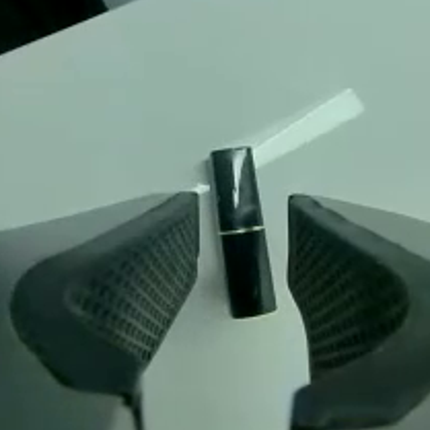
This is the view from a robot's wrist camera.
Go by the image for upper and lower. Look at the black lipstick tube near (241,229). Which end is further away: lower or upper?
Lower
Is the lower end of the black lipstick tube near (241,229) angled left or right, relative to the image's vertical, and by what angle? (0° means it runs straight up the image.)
Right by 8 deg
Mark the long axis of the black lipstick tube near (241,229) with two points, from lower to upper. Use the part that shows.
(254,316) and (230,147)
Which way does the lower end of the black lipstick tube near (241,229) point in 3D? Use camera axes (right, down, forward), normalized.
[0.13, 0.99, 0.11]
